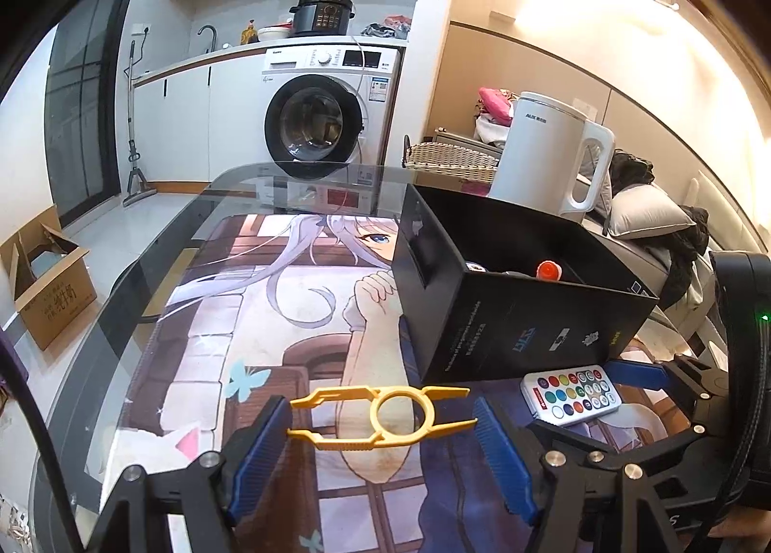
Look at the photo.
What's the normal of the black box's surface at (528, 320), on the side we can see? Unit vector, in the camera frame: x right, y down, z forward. x=0.14, y=0.55, z=-0.83
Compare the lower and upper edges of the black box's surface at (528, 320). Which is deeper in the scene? Lower.
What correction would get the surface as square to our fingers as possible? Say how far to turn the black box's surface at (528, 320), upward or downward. Turn it 27 deg up.
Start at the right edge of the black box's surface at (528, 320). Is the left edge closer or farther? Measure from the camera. Closer.
